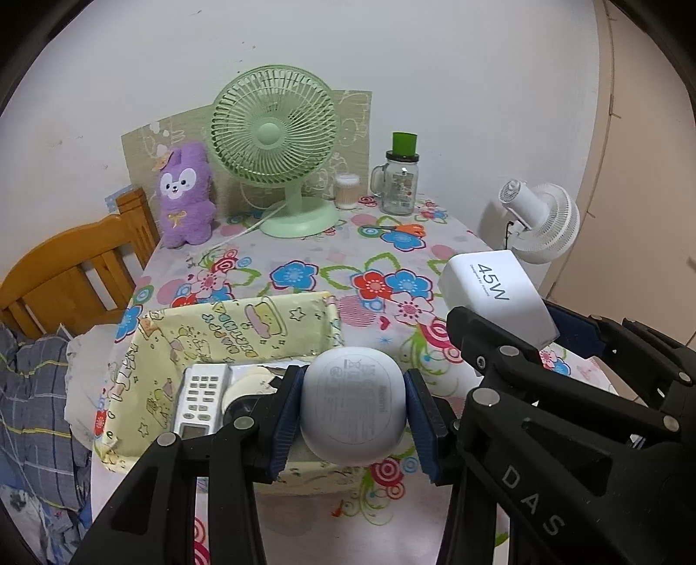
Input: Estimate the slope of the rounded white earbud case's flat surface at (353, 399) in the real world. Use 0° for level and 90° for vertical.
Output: 11 deg
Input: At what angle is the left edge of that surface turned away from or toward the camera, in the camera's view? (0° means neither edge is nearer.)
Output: 1 deg away
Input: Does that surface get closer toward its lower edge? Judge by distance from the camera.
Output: yes
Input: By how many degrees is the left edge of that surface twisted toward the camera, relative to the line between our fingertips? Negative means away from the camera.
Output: -2
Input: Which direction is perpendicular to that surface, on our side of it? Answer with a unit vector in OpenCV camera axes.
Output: x=-0.03, y=-0.64, z=-0.77
